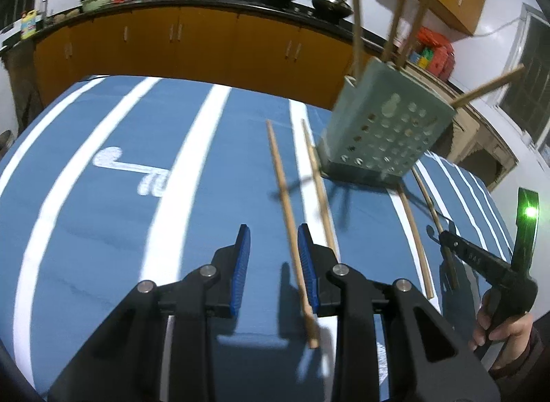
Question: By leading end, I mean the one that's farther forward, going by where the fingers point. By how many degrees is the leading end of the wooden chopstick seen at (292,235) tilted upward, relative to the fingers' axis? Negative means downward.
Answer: 34

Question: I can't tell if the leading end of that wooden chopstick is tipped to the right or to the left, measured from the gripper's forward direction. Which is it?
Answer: To the left.

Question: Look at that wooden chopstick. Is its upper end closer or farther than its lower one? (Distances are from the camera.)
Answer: Farther.

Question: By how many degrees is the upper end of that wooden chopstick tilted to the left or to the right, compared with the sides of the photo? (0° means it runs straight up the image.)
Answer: To the left by 11 degrees.

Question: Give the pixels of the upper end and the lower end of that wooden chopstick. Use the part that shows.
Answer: (268,119) and (313,348)

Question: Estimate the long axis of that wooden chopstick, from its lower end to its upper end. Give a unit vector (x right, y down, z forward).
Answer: (-0.14, -0.82, 0.56)

